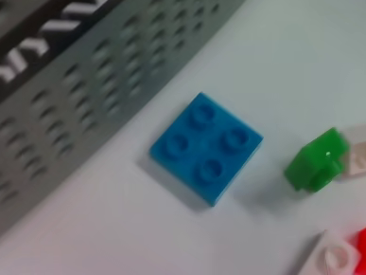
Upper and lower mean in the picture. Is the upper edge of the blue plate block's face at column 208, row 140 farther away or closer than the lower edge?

Farther away

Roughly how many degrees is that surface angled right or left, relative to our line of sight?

3° right

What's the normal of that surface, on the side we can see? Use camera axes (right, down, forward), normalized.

(0.02, -0.34, -0.94)

